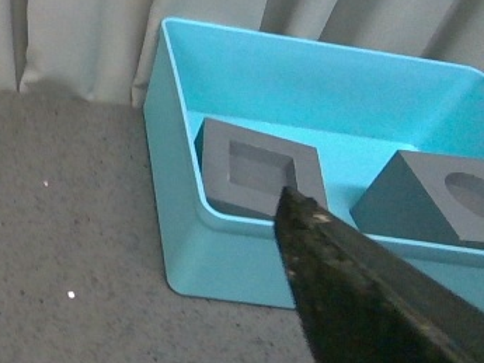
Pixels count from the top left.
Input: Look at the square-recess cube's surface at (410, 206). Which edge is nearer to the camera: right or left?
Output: Right
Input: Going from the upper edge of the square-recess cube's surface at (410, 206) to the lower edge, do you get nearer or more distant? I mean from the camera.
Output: Nearer
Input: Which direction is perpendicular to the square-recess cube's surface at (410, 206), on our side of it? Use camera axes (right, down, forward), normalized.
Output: (-0.89, -0.15, -0.43)
